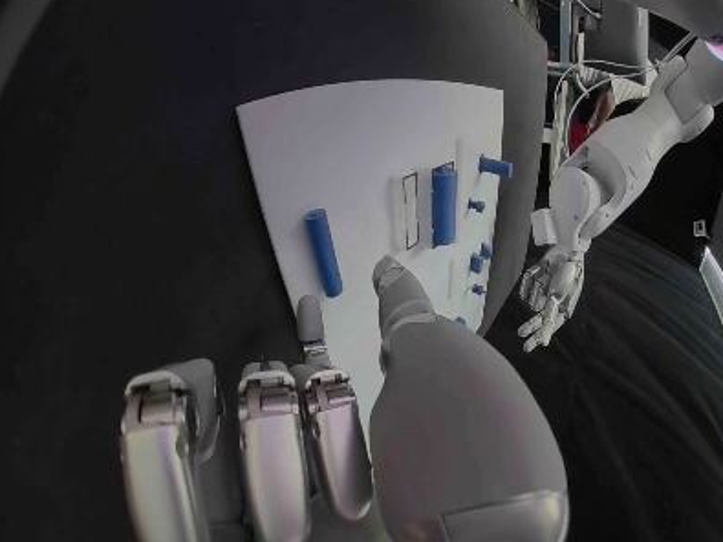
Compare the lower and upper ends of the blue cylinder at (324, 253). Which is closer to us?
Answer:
The upper end
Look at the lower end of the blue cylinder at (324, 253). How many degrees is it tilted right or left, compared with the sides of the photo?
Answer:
14 degrees right
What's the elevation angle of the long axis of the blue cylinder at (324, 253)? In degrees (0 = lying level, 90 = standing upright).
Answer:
3 degrees
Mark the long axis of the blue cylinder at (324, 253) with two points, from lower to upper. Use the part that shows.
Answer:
(335, 296) and (314, 210)
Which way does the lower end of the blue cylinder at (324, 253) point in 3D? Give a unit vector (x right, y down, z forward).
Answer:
(0.18, 0.82, 0.55)
